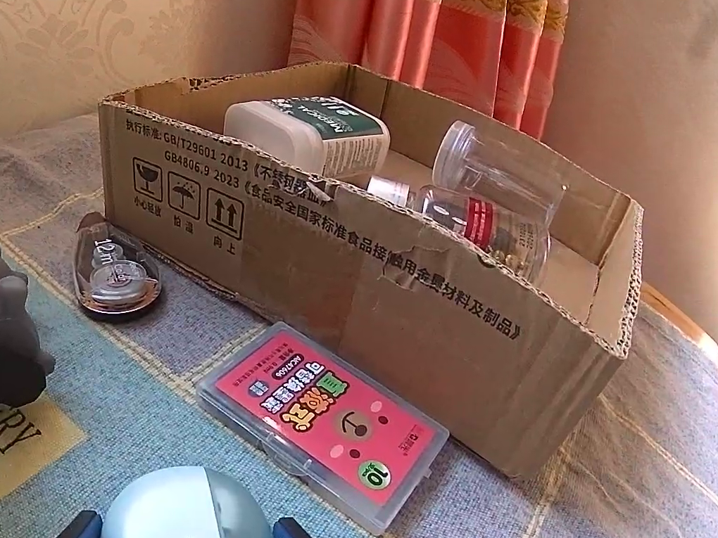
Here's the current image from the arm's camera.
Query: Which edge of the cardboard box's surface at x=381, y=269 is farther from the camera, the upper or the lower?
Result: lower
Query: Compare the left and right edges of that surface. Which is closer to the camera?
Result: right
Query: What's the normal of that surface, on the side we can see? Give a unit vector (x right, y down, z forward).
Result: (-0.48, 0.37, -0.80)
